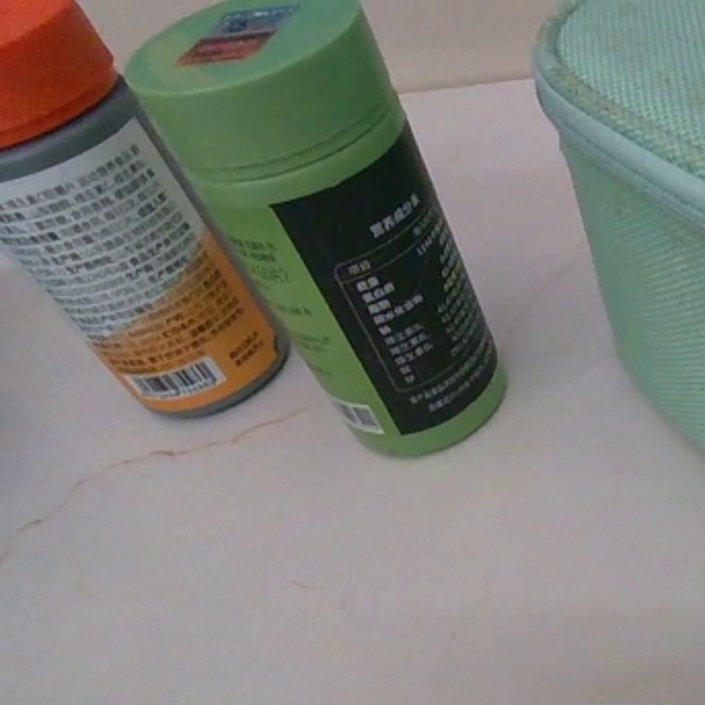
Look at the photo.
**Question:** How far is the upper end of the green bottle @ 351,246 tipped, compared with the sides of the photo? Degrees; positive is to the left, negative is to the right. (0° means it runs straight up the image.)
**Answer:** 27

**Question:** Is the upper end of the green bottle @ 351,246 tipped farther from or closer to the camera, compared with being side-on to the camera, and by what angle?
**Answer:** Closer to the camera by 31 deg

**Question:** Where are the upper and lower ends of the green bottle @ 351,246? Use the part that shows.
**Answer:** 225,2 and 453,443

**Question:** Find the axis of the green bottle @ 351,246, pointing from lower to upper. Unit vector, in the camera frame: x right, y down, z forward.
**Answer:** (-0.39, -0.72, -0.57)

